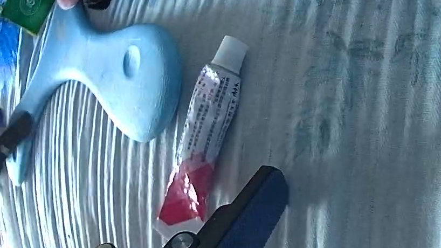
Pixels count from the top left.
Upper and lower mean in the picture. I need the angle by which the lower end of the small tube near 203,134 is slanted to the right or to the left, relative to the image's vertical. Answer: To the left by 15°
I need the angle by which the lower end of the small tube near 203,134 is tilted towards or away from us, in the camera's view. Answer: Away from us by 6°
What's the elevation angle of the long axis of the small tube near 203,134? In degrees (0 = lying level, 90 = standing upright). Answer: 2°
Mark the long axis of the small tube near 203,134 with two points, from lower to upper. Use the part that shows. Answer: 183,232 and 236,39
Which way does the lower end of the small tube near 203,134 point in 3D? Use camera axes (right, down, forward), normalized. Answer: x=-0.32, y=0.95, z=0.06
